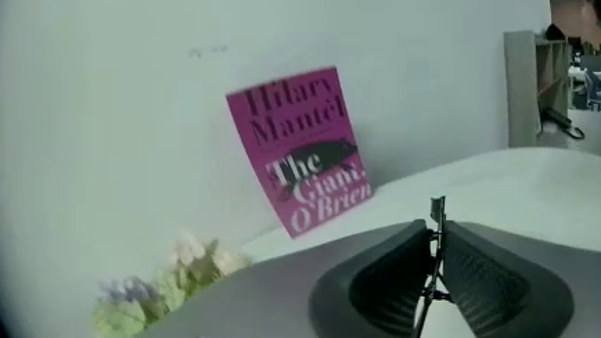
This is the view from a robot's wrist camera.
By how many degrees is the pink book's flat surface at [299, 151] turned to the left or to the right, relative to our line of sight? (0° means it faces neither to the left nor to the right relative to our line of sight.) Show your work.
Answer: Normal (right, down, forward): x=0.12, y=0.32, z=-0.94
Result: 7 degrees right
